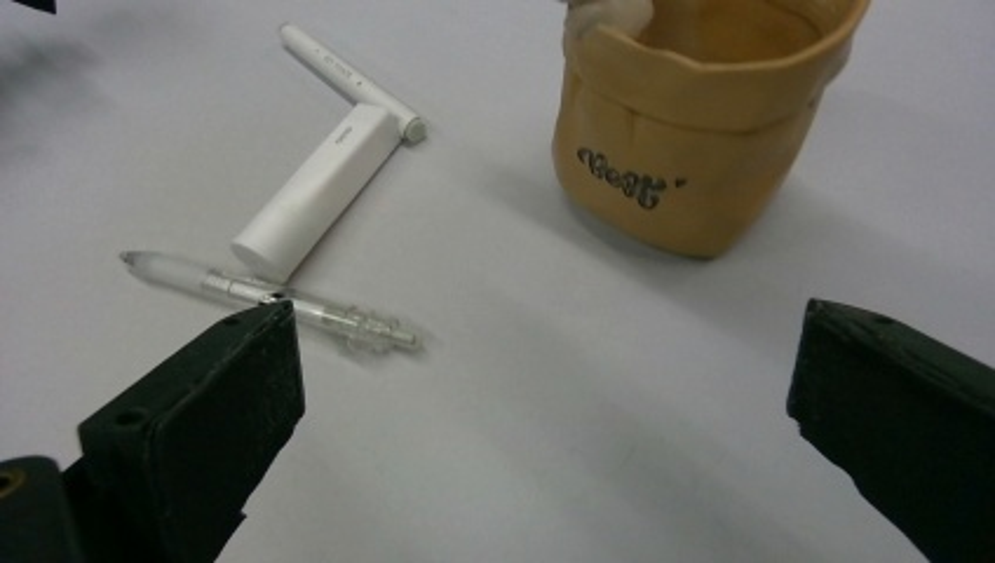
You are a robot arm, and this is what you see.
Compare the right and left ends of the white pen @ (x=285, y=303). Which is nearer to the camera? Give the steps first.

Ends: left (x=120, y=255); right (x=422, y=344)
Axis, right to left (right, down, forward): x=-0.93, y=-0.22, z=0.30
Result: Right.

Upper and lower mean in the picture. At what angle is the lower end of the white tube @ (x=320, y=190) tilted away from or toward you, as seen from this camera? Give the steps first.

Ends: lower (x=250, y=270); upper (x=388, y=111)
Axis, upper to lower (right, down, forward): x=-0.42, y=0.77, z=-0.49
Result: 27 degrees toward.

